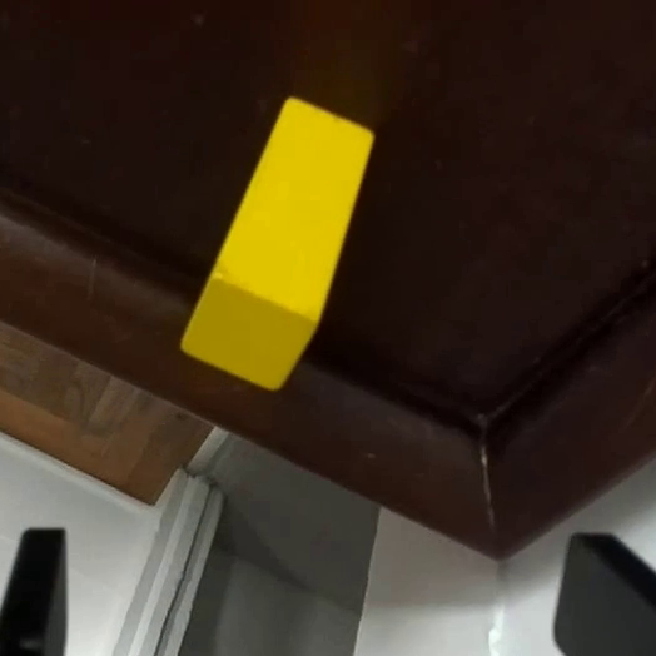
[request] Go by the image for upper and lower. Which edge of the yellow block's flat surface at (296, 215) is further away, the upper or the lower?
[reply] upper
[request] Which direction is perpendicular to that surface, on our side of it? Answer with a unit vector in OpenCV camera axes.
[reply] (0.38, -0.66, -0.65)
